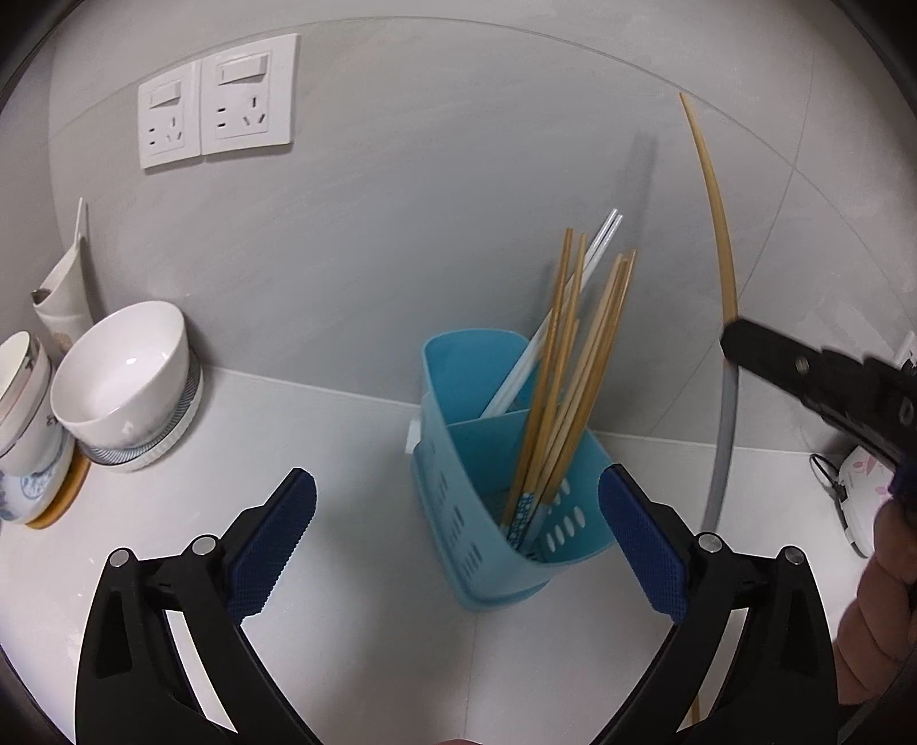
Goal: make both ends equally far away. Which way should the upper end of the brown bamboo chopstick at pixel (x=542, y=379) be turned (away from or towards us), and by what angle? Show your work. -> Ends: upper (x=568, y=228); lower (x=506, y=528)
Axis, lower to upper (right, down, forward): [0.20, -0.98, -0.02]
Result: 0 degrees
